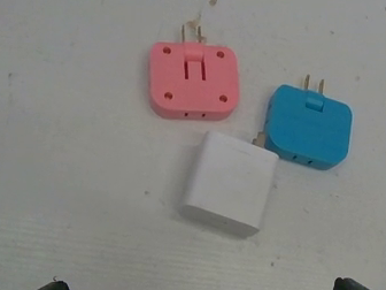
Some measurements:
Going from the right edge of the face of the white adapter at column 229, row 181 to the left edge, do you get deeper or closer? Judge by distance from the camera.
closer
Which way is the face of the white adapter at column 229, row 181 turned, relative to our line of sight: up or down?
up
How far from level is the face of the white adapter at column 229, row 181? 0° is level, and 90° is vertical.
1 degree
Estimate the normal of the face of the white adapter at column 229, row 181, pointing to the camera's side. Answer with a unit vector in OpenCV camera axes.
x=0.15, y=-0.36, z=-0.92
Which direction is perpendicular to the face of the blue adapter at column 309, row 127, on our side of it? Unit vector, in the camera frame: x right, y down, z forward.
x=0.16, y=-0.35, z=-0.92
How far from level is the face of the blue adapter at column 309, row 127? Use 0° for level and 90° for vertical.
1 degree
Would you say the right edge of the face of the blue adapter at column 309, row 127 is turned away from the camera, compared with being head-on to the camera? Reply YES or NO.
YES
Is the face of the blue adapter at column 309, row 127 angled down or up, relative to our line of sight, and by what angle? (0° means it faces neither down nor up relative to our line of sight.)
24 degrees up
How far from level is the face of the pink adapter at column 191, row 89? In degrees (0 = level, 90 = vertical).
1 degree
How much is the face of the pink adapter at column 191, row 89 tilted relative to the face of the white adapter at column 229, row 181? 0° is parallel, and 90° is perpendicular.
0 degrees
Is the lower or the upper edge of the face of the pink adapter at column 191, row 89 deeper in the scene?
upper
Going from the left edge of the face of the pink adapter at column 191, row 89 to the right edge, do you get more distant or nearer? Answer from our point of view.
more distant
